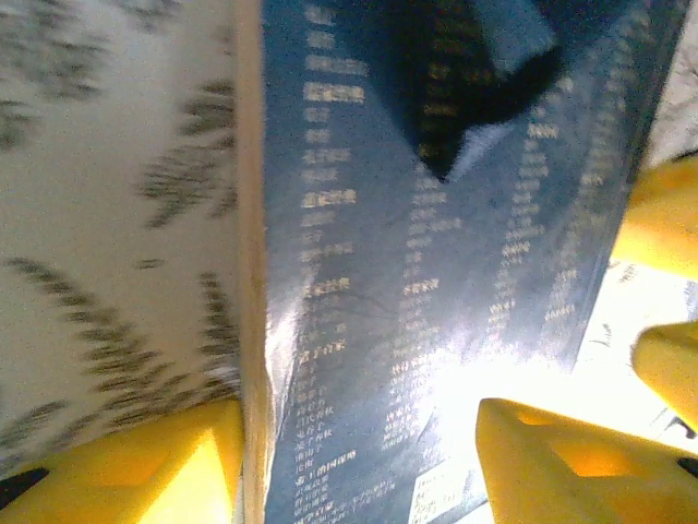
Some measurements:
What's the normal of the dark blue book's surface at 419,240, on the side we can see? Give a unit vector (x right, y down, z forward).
[0.51, 0.30, -0.81]
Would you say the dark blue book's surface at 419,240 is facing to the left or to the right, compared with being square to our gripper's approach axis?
right
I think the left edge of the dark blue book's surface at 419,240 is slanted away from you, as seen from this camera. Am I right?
no
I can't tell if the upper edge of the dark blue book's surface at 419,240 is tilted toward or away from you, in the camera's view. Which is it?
toward
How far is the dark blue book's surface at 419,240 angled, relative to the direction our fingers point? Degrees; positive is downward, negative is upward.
-5
